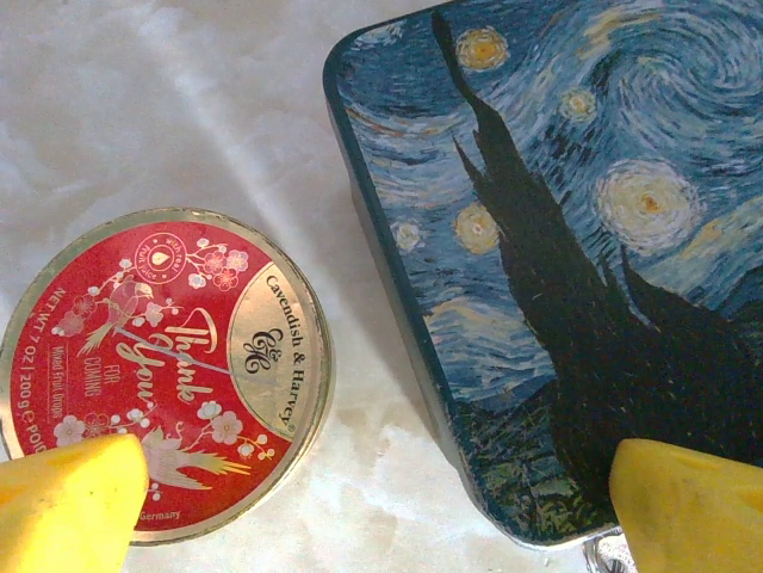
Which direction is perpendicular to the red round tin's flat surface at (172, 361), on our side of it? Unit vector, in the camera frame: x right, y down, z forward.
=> x=0.00, y=-0.23, z=-0.97
